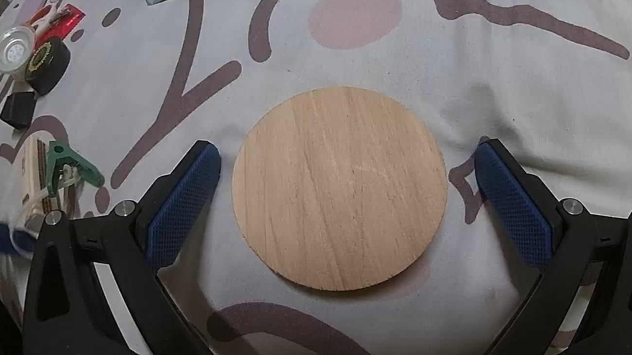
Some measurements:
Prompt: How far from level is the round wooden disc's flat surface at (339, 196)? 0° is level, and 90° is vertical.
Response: 1 degree

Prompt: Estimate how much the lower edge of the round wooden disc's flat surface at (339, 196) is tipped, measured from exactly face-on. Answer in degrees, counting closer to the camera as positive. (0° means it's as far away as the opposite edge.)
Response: 10

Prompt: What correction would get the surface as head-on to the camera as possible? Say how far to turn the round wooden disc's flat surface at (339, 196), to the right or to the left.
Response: turn it to the right by 10 degrees

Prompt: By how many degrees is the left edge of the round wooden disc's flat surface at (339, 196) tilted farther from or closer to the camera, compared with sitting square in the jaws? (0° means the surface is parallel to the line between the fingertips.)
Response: farther from the camera by 8 degrees

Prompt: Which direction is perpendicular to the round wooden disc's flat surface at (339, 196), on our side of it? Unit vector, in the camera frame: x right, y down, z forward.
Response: (-0.24, -0.23, -0.94)

